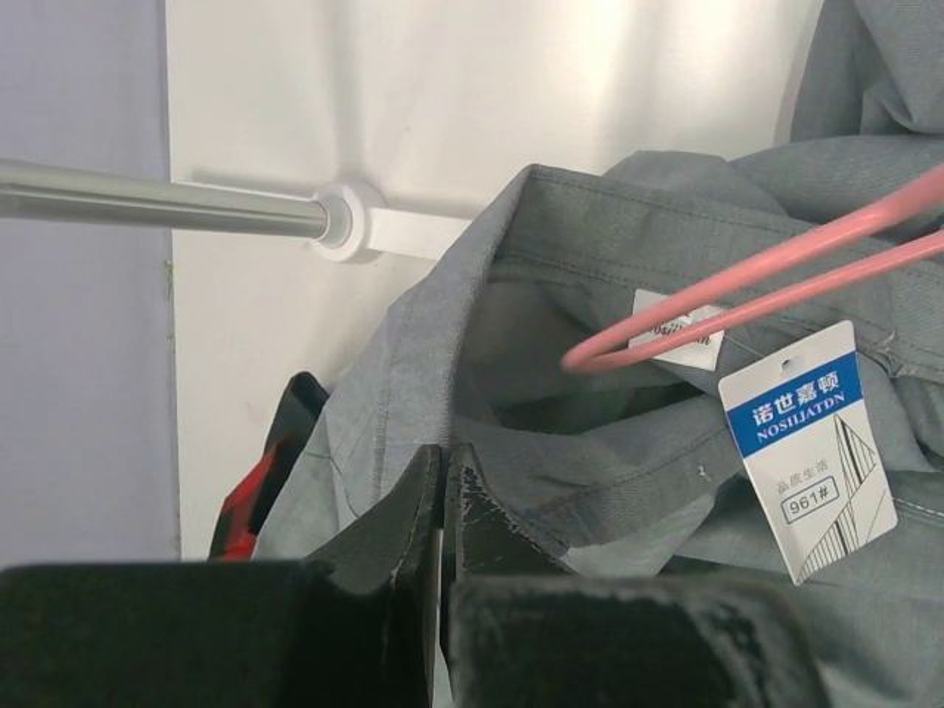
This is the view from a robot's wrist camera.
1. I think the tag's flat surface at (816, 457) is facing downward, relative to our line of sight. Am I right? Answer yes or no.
yes
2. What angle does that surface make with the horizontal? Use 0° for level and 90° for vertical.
36°
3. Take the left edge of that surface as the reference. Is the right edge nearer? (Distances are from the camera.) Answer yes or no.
no
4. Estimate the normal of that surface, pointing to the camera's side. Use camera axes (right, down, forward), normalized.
(0.10, 0.24, -0.96)
